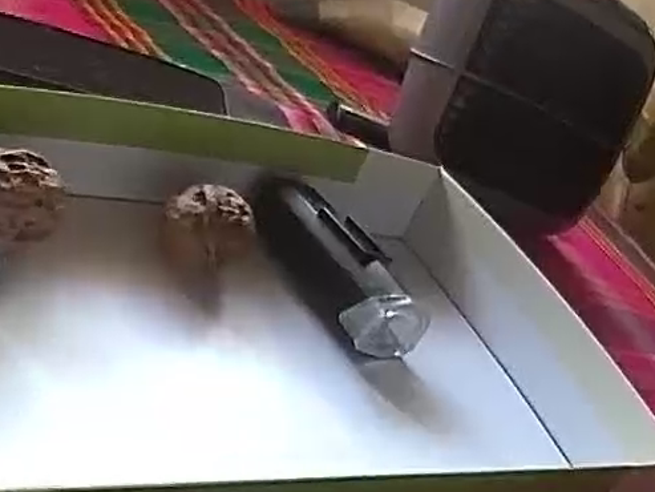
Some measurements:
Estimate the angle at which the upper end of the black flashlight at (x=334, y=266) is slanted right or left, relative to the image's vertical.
Left by 39°.
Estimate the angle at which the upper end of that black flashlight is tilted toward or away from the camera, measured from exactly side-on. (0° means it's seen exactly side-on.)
Away by 32°.
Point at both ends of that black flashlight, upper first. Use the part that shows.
(x=261, y=178) and (x=404, y=357)
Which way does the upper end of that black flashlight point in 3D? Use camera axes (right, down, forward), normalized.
x=-0.53, y=-0.65, z=0.55
